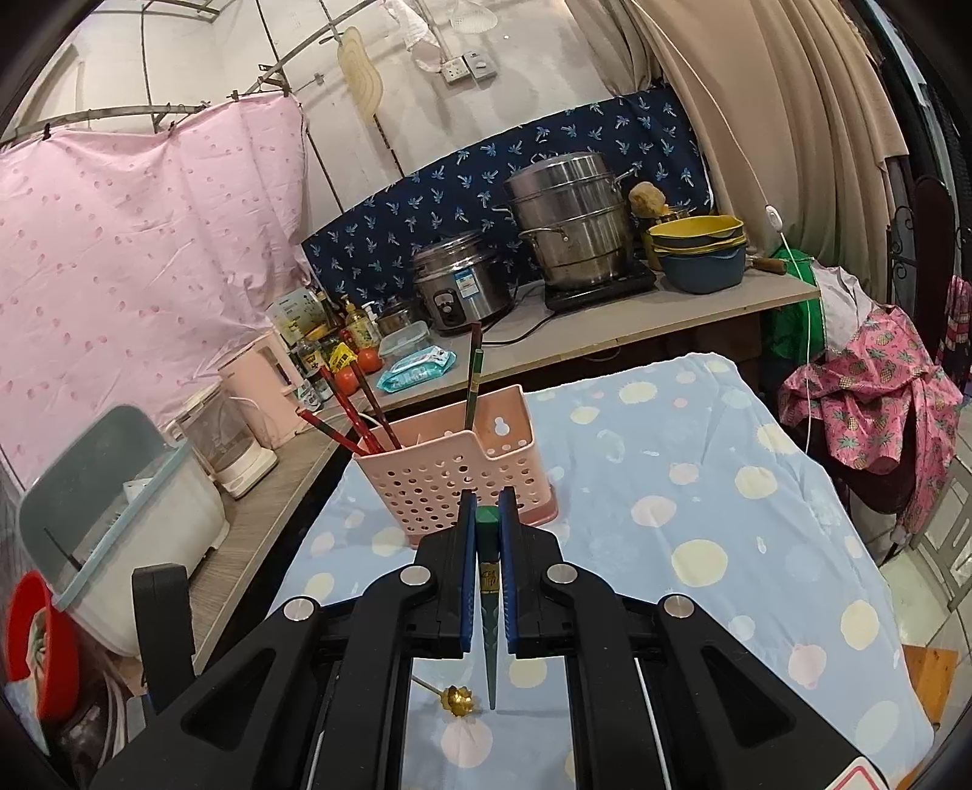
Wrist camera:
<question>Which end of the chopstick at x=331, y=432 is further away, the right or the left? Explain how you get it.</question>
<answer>Ends: left x=297, y=408; right x=367, y=456
Axis, right to left (right, down, forward): (-0.55, -0.55, -0.63)
Result: The right end</answer>
